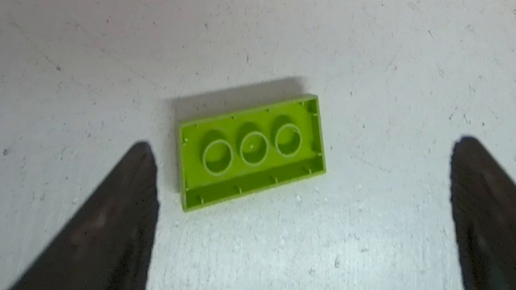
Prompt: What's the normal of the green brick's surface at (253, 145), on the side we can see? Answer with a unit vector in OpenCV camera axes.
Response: x=0.32, y=0.26, z=-0.91

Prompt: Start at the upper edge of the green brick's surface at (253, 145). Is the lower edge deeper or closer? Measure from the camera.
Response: deeper

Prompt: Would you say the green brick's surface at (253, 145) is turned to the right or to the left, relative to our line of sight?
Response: to the right

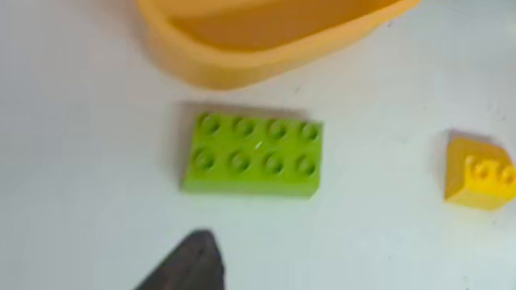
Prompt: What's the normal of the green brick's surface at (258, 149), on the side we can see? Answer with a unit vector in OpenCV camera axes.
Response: x=0.19, y=-0.29, z=-0.94

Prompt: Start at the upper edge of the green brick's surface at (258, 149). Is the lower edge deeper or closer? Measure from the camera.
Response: closer

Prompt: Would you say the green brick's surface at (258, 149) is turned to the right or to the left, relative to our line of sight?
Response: to the right

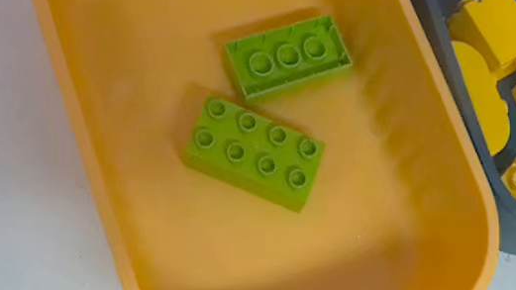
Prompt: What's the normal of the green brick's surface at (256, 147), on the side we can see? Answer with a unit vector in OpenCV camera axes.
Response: x=0.10, y=-0.34, z=-0.93

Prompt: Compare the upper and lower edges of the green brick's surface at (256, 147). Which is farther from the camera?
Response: the upper edge

